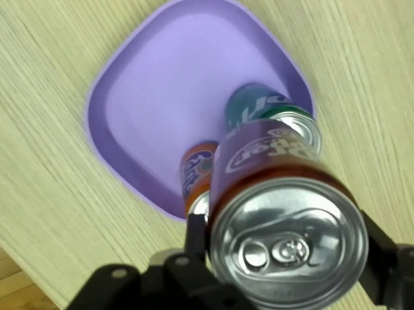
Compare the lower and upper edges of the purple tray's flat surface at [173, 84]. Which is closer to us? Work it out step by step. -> Normal (right, down, forward): (0.07, 0.34, -0.94)
Result: Upper
